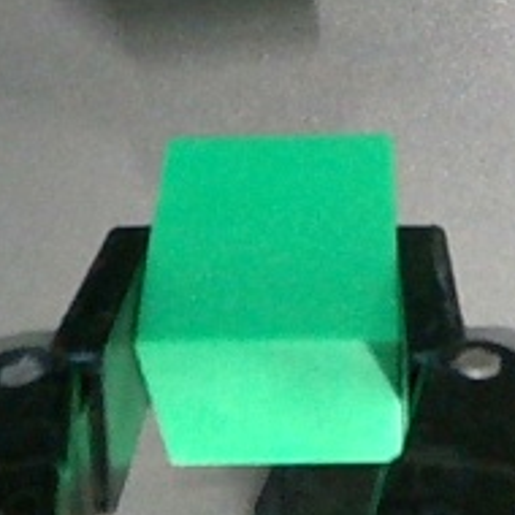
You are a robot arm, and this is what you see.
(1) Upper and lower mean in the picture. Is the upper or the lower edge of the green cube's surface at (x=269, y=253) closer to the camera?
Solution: The lower edge.
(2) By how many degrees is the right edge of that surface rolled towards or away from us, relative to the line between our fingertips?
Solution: 1 degree away from us.
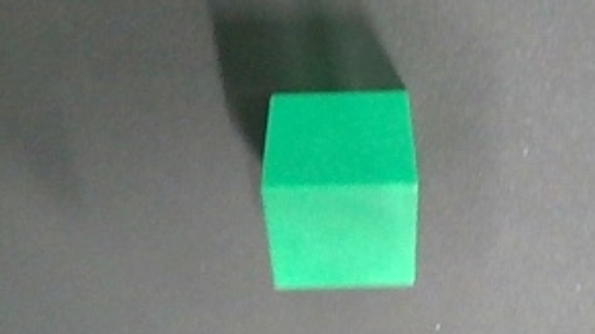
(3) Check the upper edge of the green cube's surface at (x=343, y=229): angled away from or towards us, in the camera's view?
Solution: Towards us.
